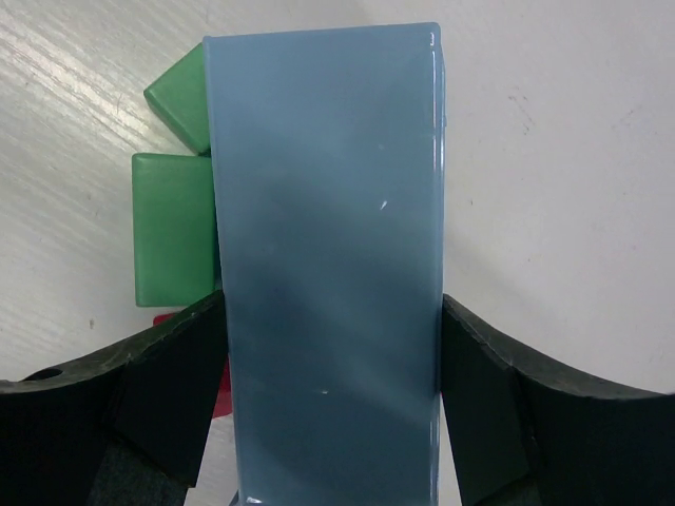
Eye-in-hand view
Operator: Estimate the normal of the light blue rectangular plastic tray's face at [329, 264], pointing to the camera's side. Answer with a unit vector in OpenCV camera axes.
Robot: (-0.12, 0.17, -0.98)
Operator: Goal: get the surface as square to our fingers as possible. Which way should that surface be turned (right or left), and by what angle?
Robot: Turn it 6° right.
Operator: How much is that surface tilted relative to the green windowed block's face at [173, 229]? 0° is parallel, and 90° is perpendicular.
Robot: 27°.
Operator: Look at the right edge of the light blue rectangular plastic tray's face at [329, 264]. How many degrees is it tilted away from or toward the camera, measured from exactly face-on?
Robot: 8° toward.
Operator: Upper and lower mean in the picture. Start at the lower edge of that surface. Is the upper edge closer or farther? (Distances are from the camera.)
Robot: Closer.
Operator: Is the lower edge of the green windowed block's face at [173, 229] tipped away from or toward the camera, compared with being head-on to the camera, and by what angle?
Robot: 7° away.
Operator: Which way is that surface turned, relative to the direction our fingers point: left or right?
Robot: Right.
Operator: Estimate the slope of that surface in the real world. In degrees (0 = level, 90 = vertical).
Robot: 1°.
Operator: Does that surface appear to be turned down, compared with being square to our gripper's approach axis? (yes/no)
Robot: No.
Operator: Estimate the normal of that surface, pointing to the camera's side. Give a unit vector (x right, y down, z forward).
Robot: (0.34, 0.17, -0.92)
